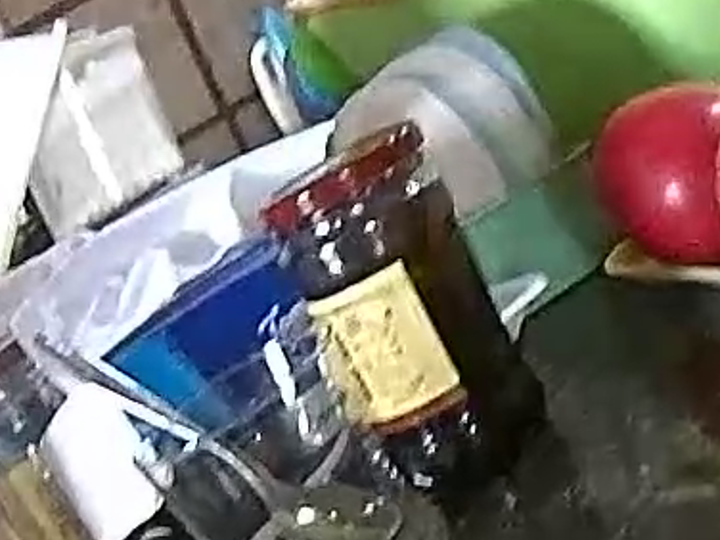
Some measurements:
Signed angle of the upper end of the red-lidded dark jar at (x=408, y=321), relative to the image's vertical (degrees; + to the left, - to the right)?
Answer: 26
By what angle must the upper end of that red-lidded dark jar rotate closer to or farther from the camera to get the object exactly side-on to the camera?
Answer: Turn it farther from the camera by 8 deg.
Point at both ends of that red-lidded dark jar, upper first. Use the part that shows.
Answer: (x=333, y=158) and (x=489, y=484)
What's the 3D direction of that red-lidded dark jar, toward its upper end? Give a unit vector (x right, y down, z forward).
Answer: x=-0.46, y=-0.88, z=-0.09
